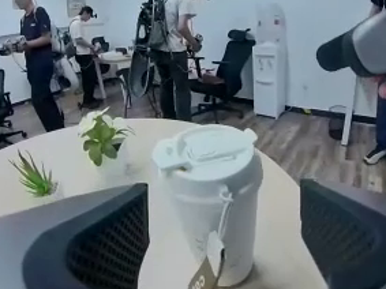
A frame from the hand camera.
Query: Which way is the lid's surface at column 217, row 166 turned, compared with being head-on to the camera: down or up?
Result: Up.
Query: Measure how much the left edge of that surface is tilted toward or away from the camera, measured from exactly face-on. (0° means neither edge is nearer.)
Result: 4° away.
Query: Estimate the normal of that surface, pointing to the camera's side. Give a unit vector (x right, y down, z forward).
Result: (-0.10, -0.80, -0.59)
